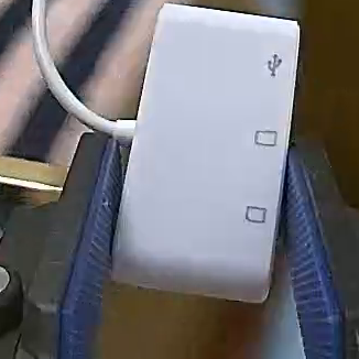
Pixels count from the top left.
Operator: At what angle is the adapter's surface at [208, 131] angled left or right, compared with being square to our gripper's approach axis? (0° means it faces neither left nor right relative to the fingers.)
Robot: 1° left
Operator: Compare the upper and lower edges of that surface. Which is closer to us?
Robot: the lower edge
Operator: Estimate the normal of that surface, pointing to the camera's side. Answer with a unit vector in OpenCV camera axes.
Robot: (-0.03, -0.24, -0.97)
